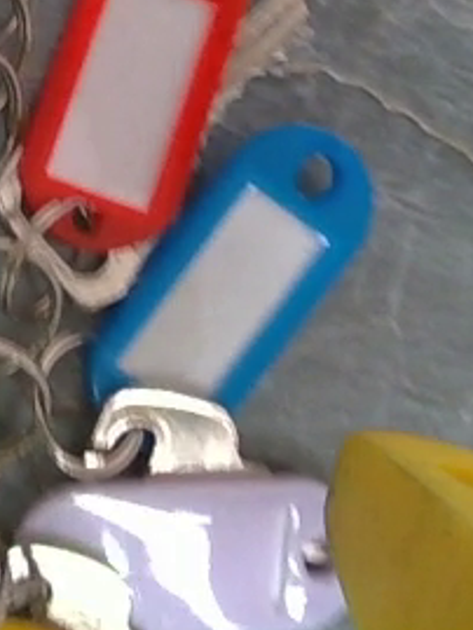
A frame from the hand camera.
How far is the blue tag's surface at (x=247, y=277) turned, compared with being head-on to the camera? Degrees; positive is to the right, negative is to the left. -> 18
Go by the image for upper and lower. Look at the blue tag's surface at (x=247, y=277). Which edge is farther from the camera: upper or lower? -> Lower.
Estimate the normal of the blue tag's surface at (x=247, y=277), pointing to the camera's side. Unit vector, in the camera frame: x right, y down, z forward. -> x=0.28, y=0.34, z=-0.90
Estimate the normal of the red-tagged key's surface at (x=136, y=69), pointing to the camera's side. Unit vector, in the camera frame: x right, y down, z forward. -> x=0.36, y=0.06, z=-0.93
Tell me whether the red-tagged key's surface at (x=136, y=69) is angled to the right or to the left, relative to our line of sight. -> Right.
